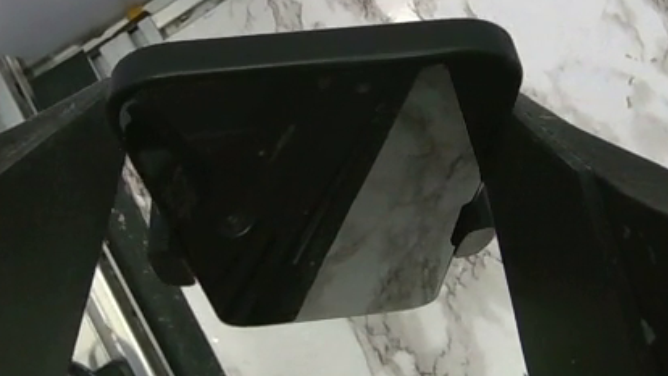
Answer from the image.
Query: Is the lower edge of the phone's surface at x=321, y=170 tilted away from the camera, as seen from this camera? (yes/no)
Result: yes
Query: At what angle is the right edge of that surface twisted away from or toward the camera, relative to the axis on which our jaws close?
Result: 6 degrees away
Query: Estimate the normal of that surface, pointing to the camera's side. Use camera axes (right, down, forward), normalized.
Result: x=0.11, y=0.85, z=-0.52
